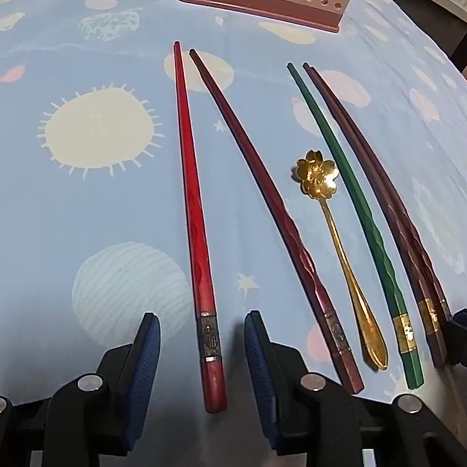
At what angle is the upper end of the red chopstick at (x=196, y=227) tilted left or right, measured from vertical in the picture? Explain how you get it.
Ends: upper (x=176, y=42); lower (x=217, y=413)
Result: left by 6°
